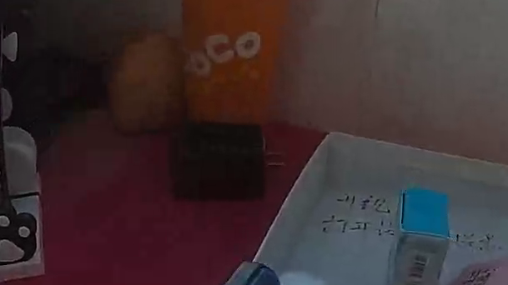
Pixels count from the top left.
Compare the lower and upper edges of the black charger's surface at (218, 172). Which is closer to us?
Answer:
upper
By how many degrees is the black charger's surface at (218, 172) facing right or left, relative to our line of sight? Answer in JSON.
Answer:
{"direction": "right", "degrees": 4}
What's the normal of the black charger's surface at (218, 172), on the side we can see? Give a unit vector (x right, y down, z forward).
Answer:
(0.12, 0.42, -0.90)
